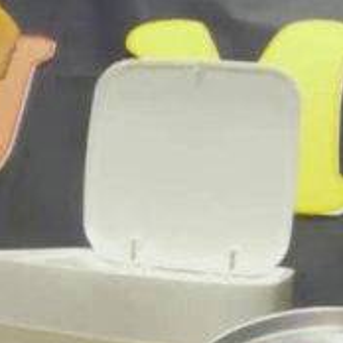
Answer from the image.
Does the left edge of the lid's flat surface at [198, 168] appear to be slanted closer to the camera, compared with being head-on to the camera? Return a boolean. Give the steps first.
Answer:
Normal (right, down, forward): (-0.32, -0.03, -0.95)
Result: false
